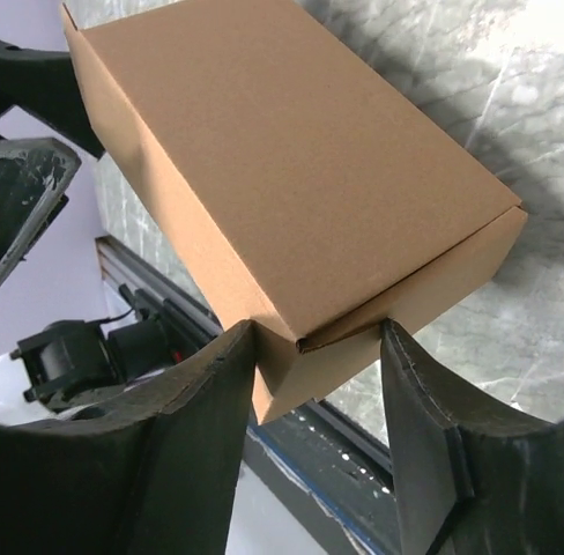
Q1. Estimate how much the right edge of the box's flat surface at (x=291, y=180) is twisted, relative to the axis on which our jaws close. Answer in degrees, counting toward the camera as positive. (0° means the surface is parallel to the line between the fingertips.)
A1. -5

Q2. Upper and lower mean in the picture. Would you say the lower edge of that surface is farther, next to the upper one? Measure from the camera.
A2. nope

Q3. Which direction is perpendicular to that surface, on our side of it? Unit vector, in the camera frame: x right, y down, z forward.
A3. (-0.02, -0.54, -0.84)

